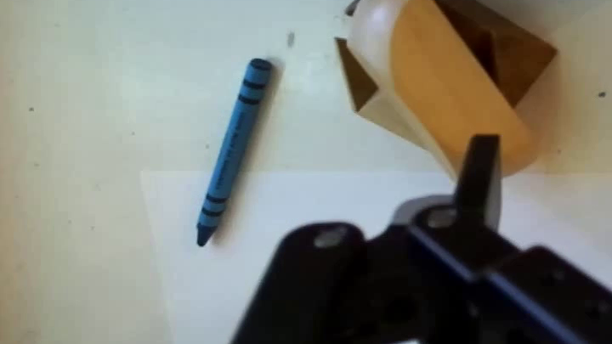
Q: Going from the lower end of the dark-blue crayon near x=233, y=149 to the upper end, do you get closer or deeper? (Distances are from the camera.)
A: closer
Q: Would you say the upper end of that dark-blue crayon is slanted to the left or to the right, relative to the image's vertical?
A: right
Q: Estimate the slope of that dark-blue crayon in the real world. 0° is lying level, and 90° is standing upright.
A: 1°
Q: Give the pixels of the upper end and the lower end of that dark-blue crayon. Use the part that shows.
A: x=264, y=58 and x=201, y=246
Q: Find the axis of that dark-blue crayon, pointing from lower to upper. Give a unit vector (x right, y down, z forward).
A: (0.27, -0.82, -0.50)
